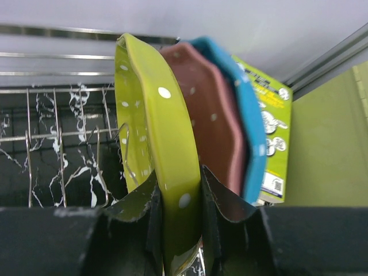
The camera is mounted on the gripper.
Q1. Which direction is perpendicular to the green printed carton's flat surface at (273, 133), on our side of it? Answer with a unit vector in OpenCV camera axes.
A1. [0.39, -0.29, -0.87]

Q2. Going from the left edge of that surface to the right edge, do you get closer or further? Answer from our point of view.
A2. Further.

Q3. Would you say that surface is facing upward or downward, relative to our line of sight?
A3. Upward.

